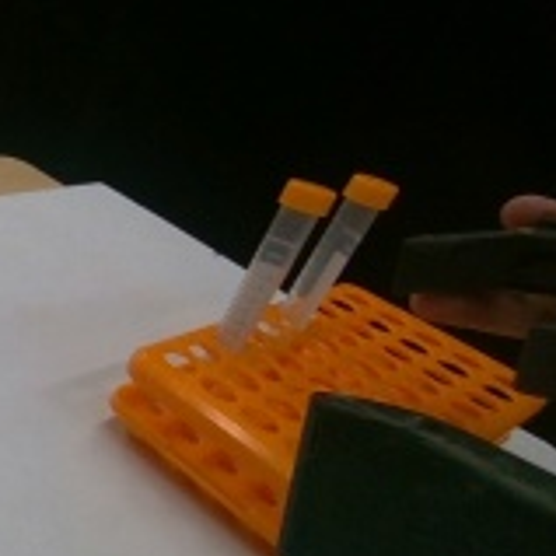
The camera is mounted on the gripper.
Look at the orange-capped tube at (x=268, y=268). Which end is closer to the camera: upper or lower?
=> upper
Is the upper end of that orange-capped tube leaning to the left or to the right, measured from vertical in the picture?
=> right
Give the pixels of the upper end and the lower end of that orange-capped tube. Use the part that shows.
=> (x=314, y=183) and (x=226, y=346)
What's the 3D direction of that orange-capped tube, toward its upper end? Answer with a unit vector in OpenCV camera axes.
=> [0.41, -0.90, -0.17]
